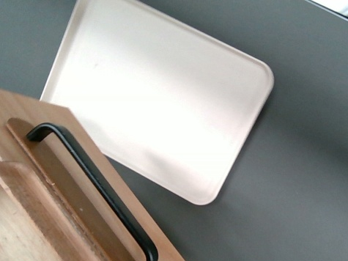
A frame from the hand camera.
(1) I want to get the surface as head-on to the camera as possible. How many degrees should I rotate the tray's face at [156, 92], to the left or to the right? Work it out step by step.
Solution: Normal (right, down, forward): (-0.34, -0.07, -0.94)
Result: Turn it 23° right.
